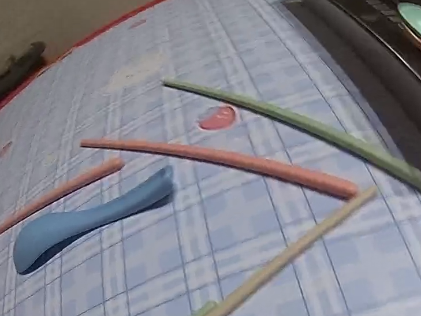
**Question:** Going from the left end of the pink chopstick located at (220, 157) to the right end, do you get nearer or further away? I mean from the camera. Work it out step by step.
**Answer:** Ends: right (357, 193); left (80, 143)
Axis, left to right (right, down, forward): x=0.76, y=0.16, z=-0.62
Result: nearer

